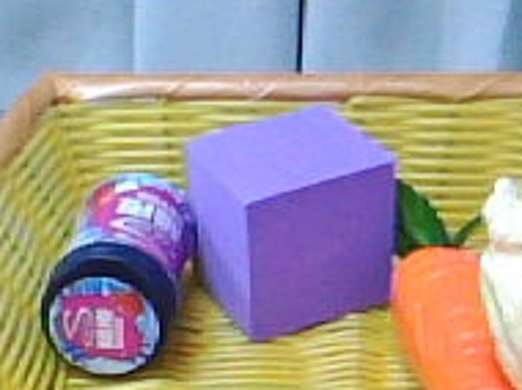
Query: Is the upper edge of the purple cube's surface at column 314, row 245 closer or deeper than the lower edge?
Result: closer
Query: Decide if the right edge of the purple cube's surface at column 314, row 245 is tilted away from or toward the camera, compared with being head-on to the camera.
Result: away
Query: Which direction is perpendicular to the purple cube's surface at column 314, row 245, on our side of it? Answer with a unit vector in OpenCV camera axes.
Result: [0.42, 0.40, -0.81]
